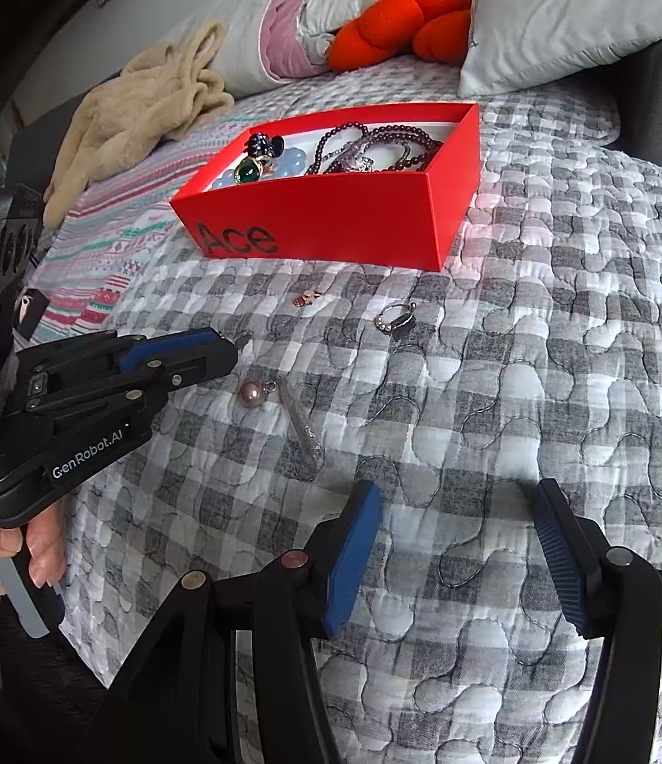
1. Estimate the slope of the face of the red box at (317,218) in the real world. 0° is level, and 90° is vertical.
88°
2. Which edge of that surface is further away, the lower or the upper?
Lower
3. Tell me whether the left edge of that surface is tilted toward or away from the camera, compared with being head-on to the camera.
Away
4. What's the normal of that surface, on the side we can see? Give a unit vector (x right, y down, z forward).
(-0.38, 0.87, -0.31)
